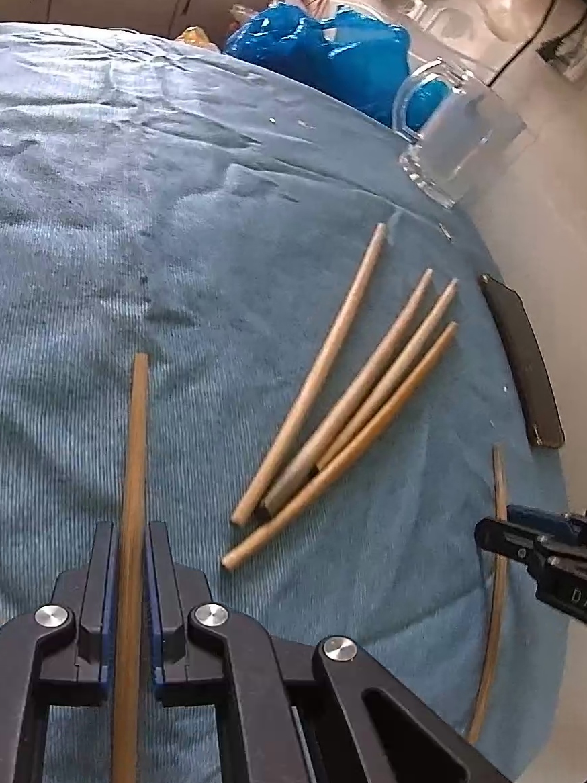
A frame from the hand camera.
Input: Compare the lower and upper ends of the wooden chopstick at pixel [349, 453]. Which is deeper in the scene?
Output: The upper end
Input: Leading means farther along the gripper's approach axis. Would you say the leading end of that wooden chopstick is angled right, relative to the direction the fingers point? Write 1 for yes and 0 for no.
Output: 1
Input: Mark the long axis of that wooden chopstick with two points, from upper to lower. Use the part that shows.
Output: [457, 324] and [225, 569]
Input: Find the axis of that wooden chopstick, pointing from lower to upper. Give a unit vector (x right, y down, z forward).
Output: (0.60, -0.45, 0.66)
